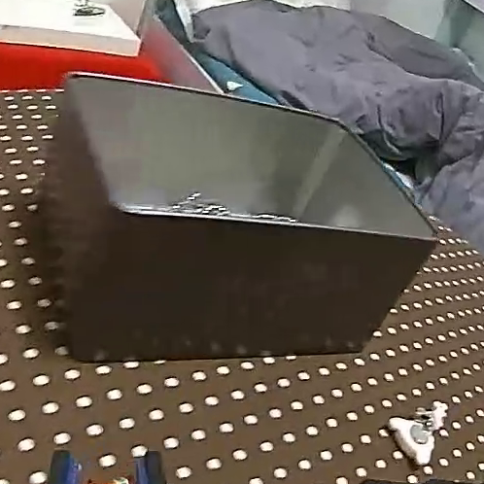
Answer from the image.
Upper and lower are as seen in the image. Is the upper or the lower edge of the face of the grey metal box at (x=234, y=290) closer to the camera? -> upper
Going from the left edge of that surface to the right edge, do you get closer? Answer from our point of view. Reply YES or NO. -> NO
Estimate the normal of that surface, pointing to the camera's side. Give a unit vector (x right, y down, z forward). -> (0.36, 0.66, -0.66)
